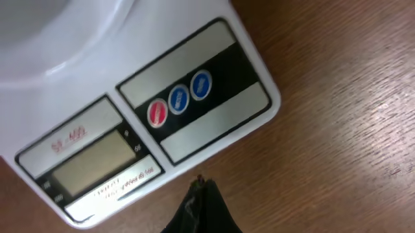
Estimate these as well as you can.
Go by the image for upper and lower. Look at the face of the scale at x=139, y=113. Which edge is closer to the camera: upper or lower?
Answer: the upper edge
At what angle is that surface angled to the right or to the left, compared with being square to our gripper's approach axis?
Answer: to the right by 2 degrees
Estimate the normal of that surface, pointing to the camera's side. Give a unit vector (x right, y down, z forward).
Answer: (0.02, 0.23, -0.97)
